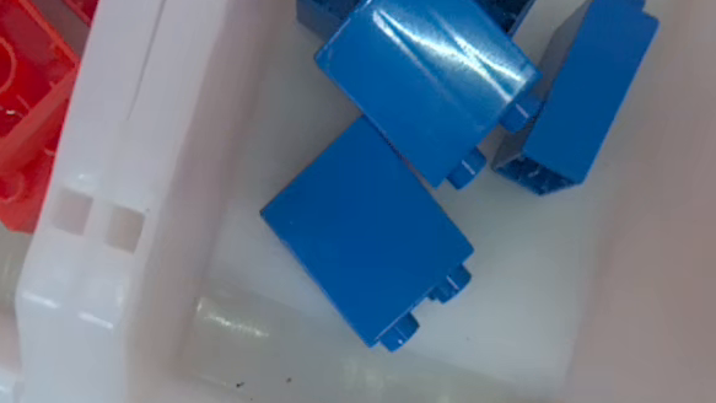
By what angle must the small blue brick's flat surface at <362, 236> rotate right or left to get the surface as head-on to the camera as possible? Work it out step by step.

Normal (right, down, forward): [0.06, -0.08, -1.00]
Result: Turn it 4 deg left.

